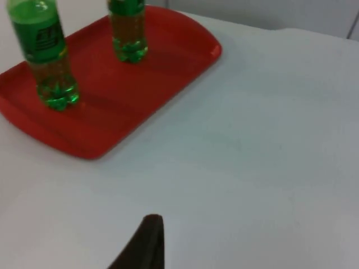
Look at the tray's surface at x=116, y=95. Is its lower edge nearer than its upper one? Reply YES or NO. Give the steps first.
Normal (right, down, forward): [0.01, -0.67, -0.74]
Result: YES
